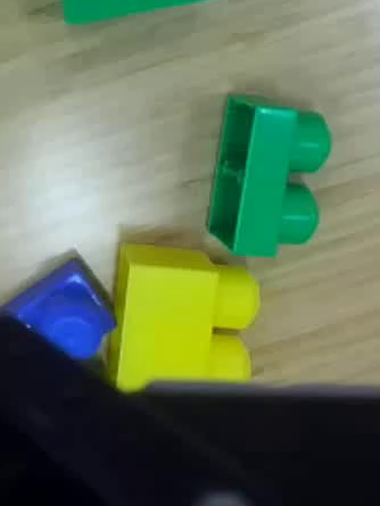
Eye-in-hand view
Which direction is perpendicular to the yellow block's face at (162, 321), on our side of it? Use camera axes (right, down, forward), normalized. x=0.16, y=0.38, z=-0.91
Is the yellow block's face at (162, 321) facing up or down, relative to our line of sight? Down
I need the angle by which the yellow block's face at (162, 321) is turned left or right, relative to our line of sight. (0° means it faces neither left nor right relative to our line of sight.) Right by 8°
